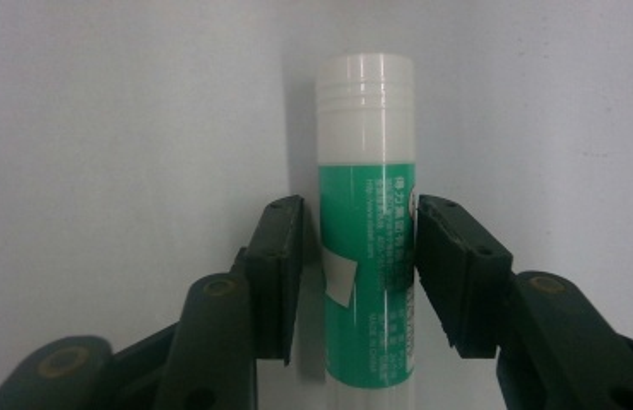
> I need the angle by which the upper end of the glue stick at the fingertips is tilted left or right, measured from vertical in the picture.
2 degrees left
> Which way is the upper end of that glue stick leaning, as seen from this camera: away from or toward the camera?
toward
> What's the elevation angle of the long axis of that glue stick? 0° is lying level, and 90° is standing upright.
2 degrees
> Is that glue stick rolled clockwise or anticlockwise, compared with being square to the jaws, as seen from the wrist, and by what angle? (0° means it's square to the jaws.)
3 degrees anticlockwise
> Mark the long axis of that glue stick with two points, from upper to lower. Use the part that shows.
(x=360, y=55) and (x=372, y=409)
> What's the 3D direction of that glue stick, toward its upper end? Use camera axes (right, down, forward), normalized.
[-0.05, -1.00, -0.09]
